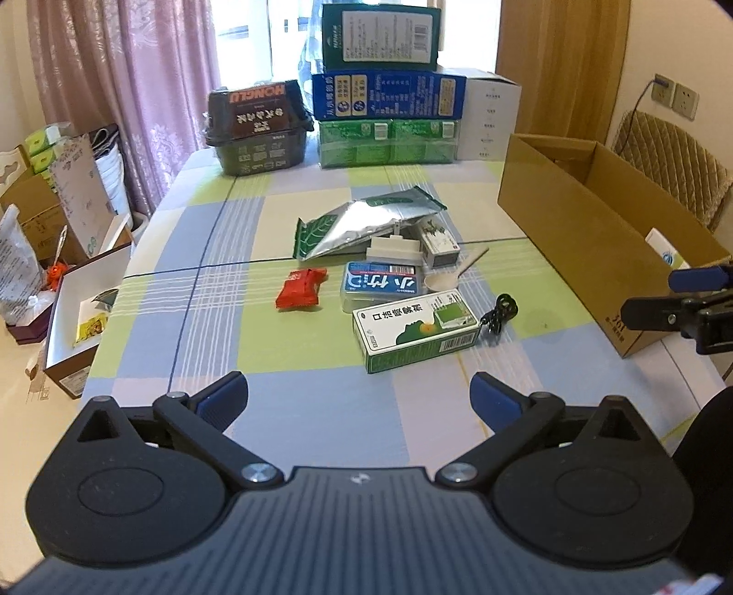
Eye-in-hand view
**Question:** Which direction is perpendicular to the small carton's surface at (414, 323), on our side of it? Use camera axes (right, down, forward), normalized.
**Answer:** [0.01, -0.69, -0.72]

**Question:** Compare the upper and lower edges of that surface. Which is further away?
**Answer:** the upper edge

